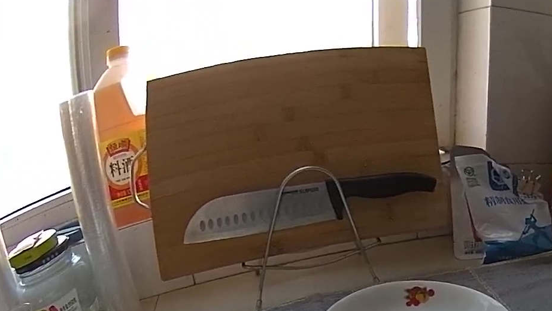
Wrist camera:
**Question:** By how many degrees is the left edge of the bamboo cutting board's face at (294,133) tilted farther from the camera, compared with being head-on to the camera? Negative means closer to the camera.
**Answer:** -2

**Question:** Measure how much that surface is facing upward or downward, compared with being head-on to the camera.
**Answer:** 17 degrees up

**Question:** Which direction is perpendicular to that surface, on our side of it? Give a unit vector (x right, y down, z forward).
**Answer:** [0.00, -0.24, -0.97]

